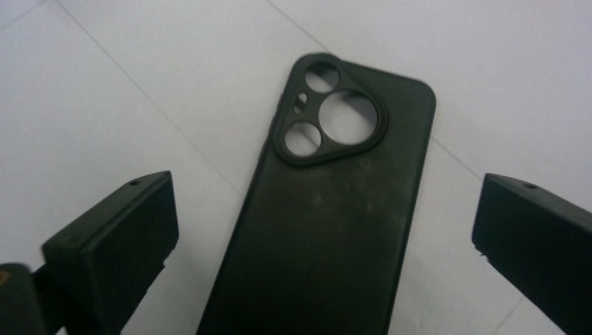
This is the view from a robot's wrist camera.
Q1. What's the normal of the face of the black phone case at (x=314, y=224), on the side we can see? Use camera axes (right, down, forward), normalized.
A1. (0.00, -0.26, -0.97)

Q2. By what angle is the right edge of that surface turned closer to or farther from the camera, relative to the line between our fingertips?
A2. closer by 1 deg

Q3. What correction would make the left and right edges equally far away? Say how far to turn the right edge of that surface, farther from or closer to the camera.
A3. turn it closer to the camera by 3 deg

